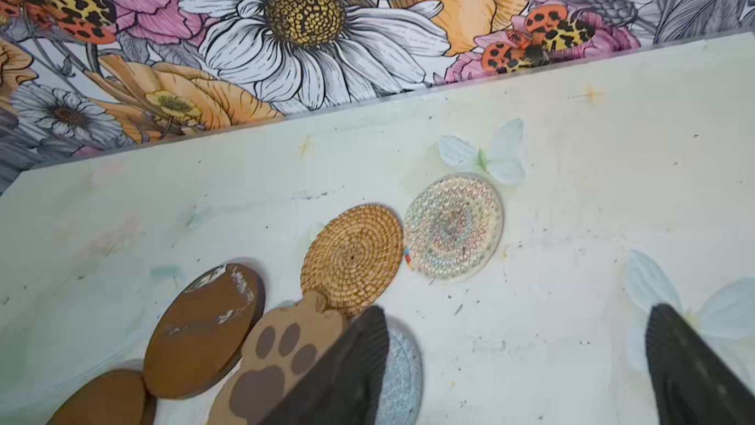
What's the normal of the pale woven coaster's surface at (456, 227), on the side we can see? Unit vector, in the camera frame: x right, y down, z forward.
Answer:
x=-0.46, y=-0.46, z=-0.76
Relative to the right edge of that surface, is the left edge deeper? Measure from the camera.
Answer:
Yes.
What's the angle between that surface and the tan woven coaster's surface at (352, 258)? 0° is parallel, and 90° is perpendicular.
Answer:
0 degrees.
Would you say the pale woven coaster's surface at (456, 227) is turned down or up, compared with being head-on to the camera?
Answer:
Up.
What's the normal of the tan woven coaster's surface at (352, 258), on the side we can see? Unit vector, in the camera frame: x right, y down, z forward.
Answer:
x=-0.46, y=-0.46, z=-0.76
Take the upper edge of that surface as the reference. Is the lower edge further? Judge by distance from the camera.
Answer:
No.
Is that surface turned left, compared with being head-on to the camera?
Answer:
Yes.
